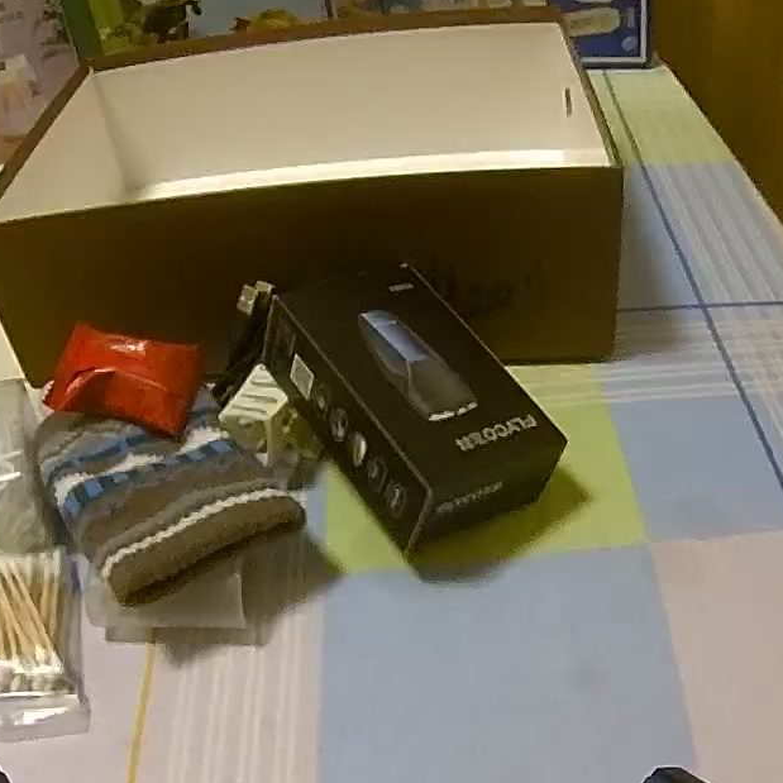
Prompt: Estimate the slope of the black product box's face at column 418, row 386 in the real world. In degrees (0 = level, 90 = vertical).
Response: 19°

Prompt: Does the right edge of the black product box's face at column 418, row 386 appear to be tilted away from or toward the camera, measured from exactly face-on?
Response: away from the camera

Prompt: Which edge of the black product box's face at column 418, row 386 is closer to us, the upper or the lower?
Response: the lower edge

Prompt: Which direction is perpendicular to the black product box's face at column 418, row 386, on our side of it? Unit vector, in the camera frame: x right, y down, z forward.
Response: x=0.23, y=-0.69, z=-0.69

